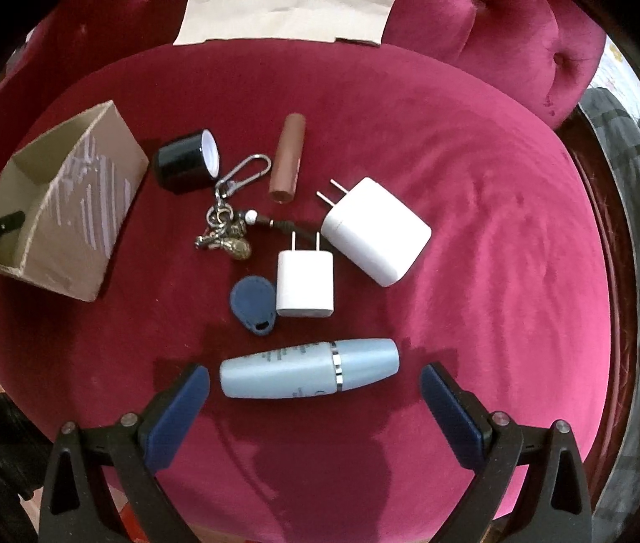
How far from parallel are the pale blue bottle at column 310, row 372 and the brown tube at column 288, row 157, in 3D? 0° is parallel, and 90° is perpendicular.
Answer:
76 degrees
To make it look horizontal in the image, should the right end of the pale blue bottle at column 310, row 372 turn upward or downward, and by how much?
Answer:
turn it 9 degrees downward
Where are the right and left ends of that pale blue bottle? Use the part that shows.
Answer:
column 398, row 354 and column 220, row 383
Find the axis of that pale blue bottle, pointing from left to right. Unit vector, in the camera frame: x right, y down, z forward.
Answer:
(0.98, -0.14, 0.11)
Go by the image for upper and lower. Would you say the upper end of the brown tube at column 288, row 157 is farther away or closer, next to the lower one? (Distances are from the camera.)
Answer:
farther away
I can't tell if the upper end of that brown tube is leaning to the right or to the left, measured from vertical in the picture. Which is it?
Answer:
to the right
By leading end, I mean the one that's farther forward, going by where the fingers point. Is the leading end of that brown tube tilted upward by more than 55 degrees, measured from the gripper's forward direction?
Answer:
yes
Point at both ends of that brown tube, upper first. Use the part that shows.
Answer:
column 297, row 112 and column 280, row 202
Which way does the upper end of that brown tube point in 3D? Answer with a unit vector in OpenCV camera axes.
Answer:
(0.08, -0.96, 0.26)
